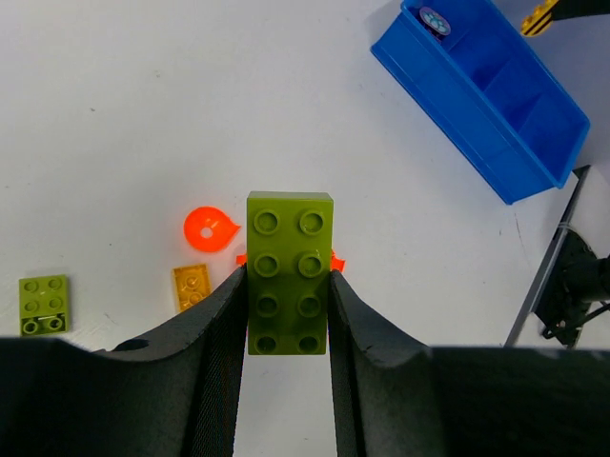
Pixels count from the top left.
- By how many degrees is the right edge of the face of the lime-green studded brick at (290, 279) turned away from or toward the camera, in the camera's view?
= 1 degree away.
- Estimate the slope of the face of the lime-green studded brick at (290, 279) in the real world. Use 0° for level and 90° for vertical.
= 34 degrees.
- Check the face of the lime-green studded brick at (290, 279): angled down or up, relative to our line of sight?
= Down.
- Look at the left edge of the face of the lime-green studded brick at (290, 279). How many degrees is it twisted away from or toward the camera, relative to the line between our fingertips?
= 3 degrees toward.
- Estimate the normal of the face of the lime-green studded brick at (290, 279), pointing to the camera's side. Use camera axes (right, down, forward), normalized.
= (0.05, 0.18, -0.98)
